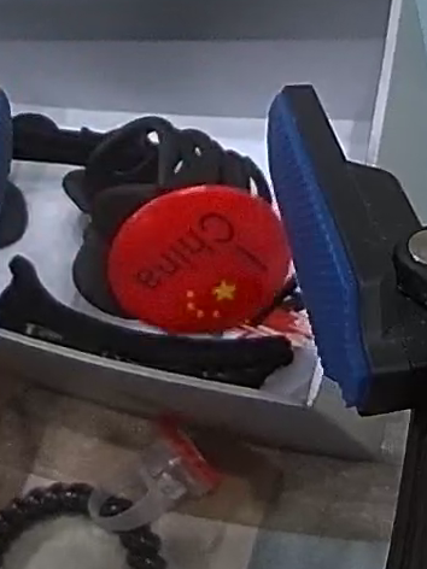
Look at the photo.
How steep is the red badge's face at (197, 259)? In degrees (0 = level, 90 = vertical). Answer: 51°
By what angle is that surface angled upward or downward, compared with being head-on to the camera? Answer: downward by 25°
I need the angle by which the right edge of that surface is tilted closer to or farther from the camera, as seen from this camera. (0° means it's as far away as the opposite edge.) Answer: closer to the camera by 4°
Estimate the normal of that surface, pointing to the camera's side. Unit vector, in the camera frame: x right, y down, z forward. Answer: (-0.04, 0.46, -0.89)
